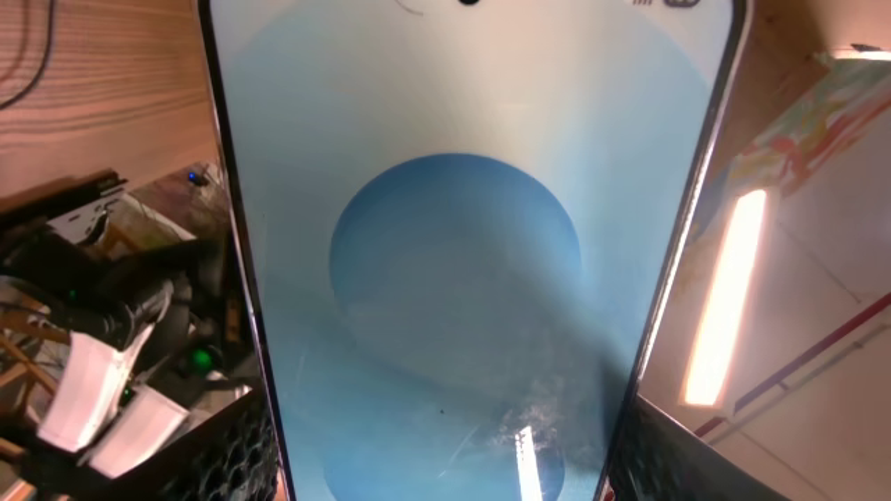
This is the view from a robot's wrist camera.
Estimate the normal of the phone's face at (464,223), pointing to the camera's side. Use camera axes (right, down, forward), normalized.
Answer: (-0.03, 0.43, -0.90)
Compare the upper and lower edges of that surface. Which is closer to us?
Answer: the upper edge
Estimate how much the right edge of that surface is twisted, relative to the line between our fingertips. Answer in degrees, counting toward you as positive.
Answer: 2
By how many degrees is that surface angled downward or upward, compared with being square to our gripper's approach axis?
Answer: 1° upward
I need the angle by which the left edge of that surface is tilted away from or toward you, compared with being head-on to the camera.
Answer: 0°
